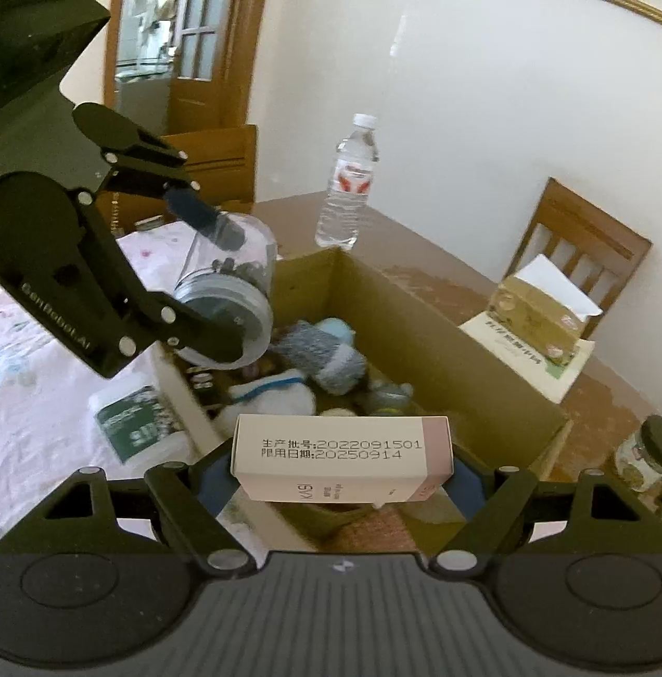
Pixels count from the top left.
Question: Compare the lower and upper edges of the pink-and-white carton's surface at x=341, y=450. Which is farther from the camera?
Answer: Upper

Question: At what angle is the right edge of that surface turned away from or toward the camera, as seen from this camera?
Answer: 3° away

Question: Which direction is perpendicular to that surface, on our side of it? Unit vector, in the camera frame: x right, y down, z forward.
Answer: [0.03, -0.67, -0.75]

